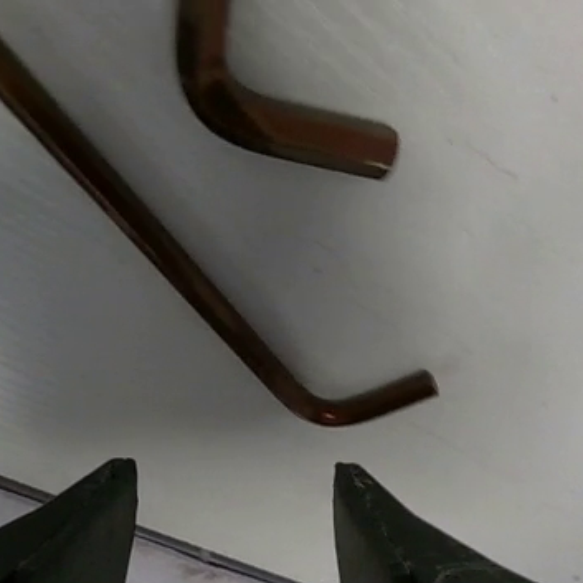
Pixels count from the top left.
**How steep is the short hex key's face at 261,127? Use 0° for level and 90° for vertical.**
4°.

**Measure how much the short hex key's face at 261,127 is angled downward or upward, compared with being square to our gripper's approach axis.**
5° up.

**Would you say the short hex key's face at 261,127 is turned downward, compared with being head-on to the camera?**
Yes.

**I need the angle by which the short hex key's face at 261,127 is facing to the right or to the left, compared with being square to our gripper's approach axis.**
3° right.

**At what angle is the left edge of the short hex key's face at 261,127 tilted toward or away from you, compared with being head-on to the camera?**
4° toward.

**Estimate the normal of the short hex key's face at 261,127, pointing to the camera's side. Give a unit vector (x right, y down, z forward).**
x=0.09, y=0.58, z=-0.81

